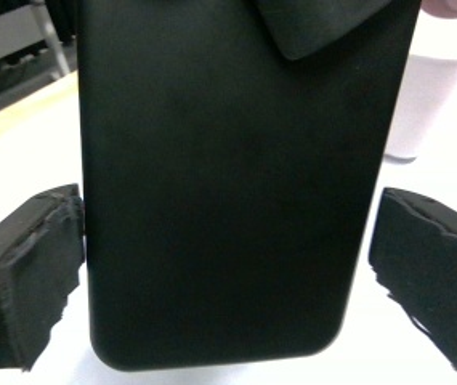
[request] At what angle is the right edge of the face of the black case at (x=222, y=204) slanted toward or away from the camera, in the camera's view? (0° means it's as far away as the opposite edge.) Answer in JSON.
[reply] {"direction": "away", "degrees": 10}
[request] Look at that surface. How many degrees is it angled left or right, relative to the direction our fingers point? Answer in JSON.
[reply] {"direction": "right", "degrees": 6}
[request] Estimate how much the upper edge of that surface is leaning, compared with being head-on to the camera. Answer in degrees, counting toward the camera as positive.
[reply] 20
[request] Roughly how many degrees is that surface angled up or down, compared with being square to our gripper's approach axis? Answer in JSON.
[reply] {"direction": "down", "degrees": 1}
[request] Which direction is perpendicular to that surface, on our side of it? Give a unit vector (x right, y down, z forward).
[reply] [0.19, 0.31, -0.93]
